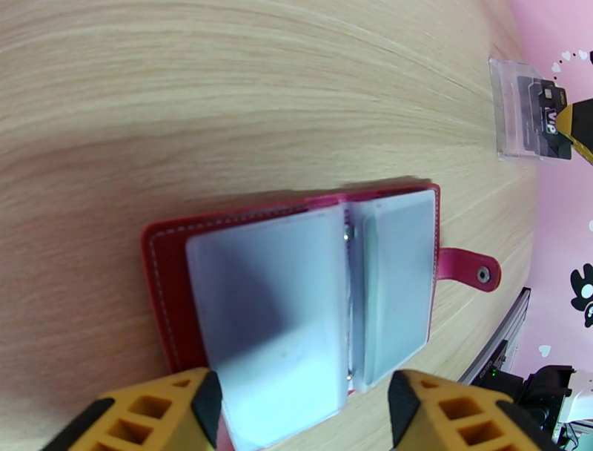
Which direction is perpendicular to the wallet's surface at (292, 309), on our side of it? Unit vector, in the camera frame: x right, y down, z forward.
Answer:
[0.56, 0.11, -0.82]
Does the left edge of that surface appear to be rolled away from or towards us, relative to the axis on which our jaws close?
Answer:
Towards
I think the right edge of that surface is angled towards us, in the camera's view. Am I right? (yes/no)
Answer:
No
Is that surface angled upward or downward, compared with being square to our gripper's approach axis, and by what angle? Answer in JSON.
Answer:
{"direction": "up", "degrees": 19}
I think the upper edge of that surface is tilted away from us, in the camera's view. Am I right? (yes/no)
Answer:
No
